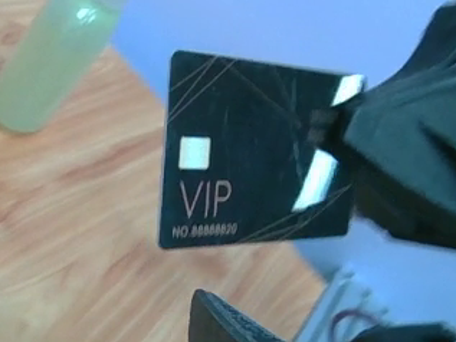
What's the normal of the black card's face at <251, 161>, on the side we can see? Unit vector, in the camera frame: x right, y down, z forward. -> x=0.72, y=0.06, z=-0.69
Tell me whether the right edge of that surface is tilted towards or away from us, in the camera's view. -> away
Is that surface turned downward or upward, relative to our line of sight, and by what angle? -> 5° down
